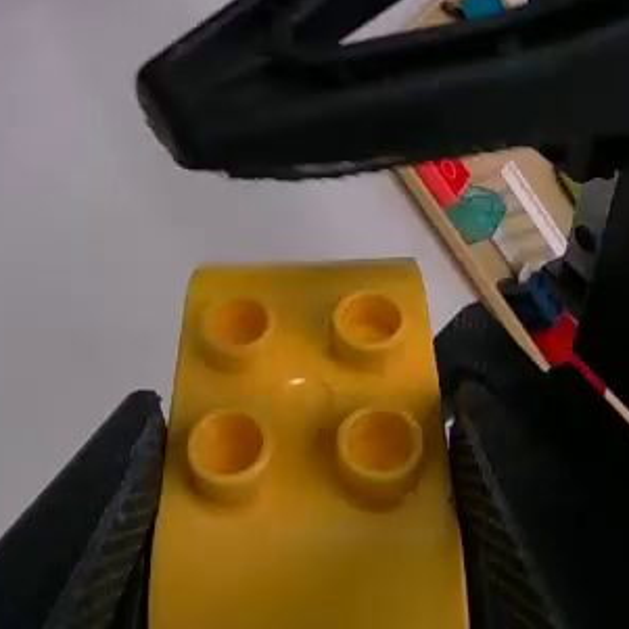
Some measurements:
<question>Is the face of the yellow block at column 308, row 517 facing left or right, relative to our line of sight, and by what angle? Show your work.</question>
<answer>Normal (right, down, forward): (0.03, -0.54, -0.84)
Result: right by 1°</answer>
